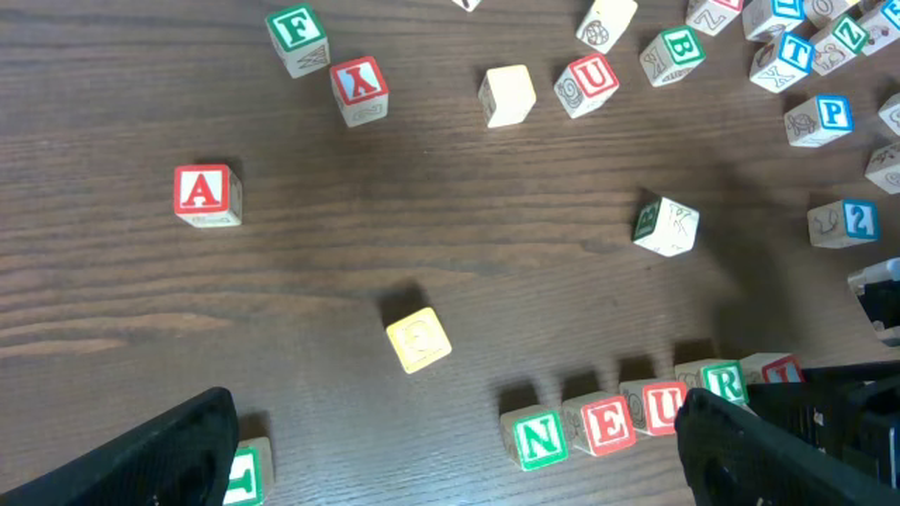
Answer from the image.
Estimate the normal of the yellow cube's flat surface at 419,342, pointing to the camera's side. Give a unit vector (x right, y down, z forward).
[0.16, -0.20, -0.97]
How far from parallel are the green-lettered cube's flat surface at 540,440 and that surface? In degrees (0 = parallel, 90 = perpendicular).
1 deg
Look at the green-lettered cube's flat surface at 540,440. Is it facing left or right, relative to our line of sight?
Right
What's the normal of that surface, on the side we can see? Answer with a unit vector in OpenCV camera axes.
[0.14, -0.21, -0.97]
